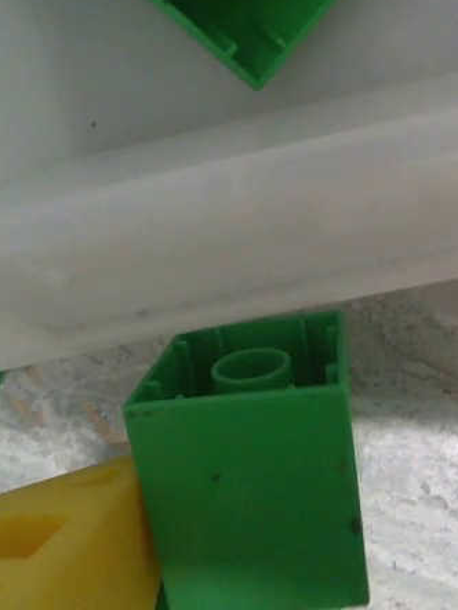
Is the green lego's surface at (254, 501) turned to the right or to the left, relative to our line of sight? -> left
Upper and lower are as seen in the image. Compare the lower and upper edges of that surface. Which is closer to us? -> upper
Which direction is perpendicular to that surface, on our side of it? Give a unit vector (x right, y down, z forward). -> x=-0.20, y=0.27, z=-0.94
